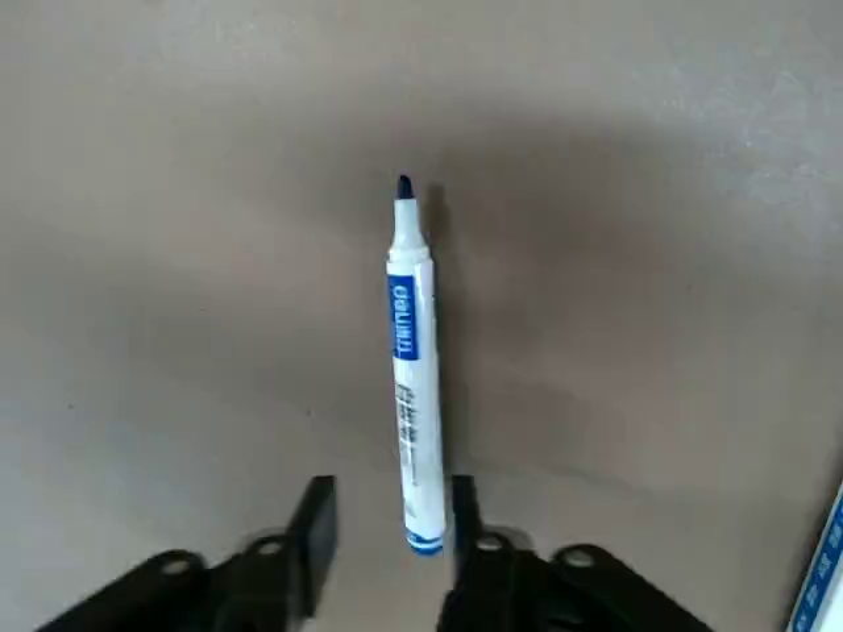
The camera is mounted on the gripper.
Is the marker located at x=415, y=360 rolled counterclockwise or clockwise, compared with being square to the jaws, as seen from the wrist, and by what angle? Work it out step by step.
Ends: lower x=427, y=555; upper x=403, y=175
Axis, upper to lower (right, down, forward): [0.06, 0.97, 0.25]
Fingers: [0.01, -0.11, 0.99]
Result: counterclockwise by 3°
